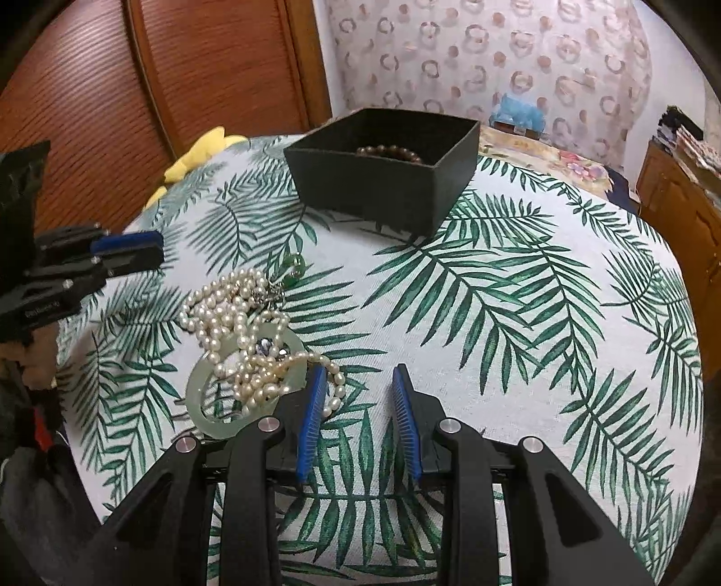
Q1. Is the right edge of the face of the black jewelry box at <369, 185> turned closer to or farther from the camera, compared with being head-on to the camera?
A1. closer to the camera

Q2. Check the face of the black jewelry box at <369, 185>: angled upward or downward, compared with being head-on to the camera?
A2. downward

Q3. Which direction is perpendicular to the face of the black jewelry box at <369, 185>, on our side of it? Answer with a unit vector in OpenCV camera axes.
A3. (-0.53, 0.72, -0.45)

